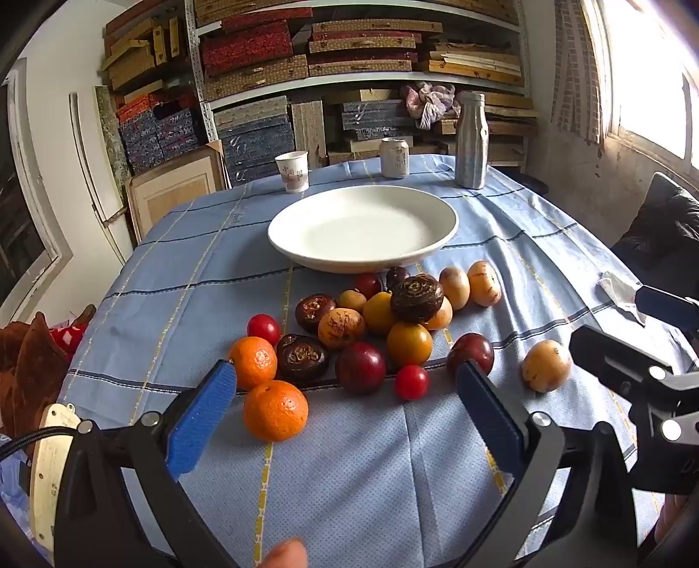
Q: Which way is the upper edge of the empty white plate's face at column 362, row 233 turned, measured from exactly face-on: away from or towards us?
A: Away.
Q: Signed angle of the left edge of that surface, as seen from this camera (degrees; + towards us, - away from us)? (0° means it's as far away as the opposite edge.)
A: -7
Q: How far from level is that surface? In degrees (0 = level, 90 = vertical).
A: 1 degree.
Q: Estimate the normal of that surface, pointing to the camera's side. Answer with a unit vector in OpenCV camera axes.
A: x=-0.09, y=-0.77, z=-0.63
